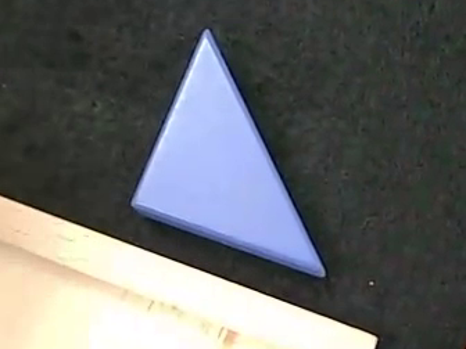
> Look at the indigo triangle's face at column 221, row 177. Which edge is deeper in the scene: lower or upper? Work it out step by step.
Normal (right, down, forward): (-0.17, -0.32, -0.93)
Result: upper
